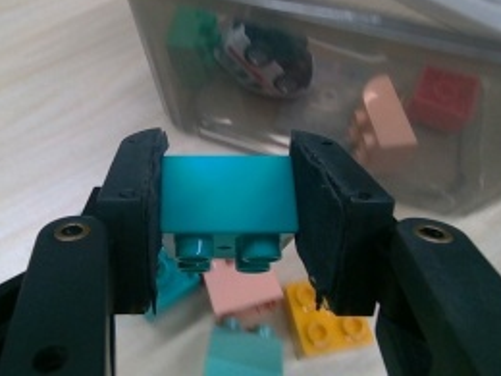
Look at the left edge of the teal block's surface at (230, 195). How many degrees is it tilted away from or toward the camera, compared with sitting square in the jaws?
3° toward the camera
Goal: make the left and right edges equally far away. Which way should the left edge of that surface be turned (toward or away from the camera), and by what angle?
Turn it 8° away from the camera
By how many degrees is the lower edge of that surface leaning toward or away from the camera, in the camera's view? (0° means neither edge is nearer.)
21° toward the camera
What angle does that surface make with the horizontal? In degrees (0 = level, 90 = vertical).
8°
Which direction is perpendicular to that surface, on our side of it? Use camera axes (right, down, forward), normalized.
(0.17, -0.38, -0.91)
